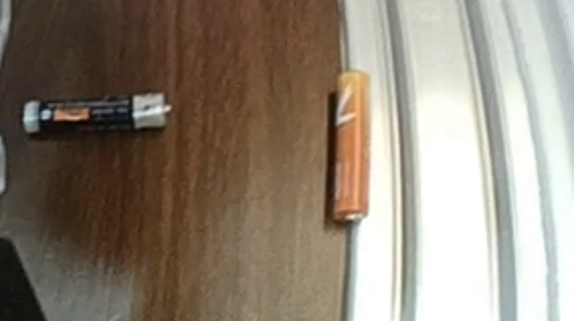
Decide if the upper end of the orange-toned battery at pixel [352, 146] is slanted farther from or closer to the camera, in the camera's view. farther
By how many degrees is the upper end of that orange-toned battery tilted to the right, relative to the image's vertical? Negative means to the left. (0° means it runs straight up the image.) 2
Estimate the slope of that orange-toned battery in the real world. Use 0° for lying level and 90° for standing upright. 3°
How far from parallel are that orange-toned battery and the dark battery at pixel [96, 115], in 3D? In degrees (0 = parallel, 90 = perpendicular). 78°
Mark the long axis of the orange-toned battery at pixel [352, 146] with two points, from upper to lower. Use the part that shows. [353, 71] and [347, 221]
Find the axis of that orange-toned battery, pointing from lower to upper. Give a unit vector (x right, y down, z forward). (0.06, -0.93, 0.37)
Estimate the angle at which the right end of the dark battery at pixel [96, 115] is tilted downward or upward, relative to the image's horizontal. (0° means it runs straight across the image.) up by 4°
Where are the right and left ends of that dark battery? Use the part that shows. [168, 109] and [23, 119]
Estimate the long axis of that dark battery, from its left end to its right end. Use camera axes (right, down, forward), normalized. (0.98, -0.10, 0.16)
